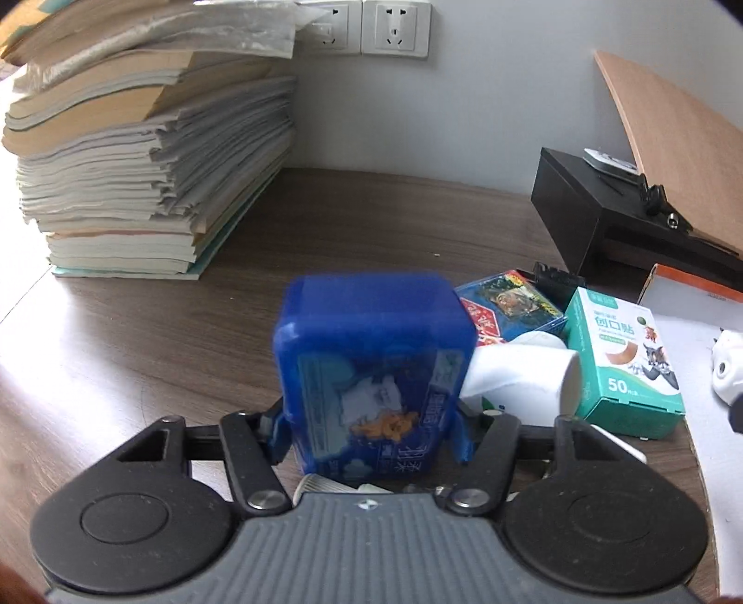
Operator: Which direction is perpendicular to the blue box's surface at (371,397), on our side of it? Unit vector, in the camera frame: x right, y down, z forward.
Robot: x=0.09, y=0.51, z=-0.85
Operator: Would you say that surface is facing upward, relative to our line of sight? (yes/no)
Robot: no
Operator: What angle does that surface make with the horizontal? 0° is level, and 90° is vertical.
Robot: 81 deg
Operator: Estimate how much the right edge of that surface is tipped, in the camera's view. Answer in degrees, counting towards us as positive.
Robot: -7
